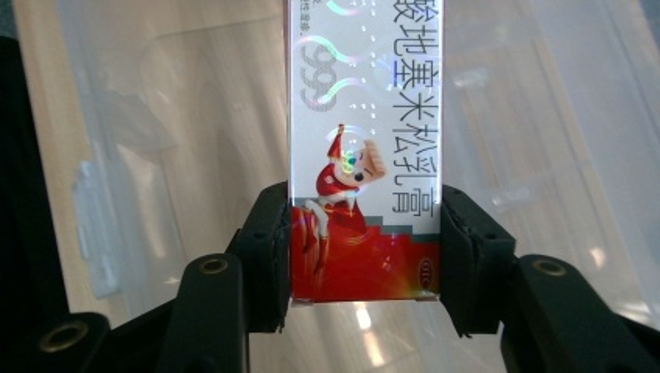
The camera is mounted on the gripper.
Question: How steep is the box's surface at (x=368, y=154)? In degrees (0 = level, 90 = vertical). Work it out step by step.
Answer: Normal (right, down, forward): (0.02, 0.02, -1.00)
Up: (0.18, -0.15, -0.97)
Result: 14 degrees

